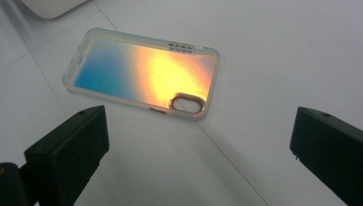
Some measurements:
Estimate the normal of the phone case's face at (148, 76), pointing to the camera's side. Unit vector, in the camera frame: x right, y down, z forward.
(-0.06, -0.34, -0.94)

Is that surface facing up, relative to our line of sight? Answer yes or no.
yes

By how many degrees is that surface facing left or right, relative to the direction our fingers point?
5 degrees left

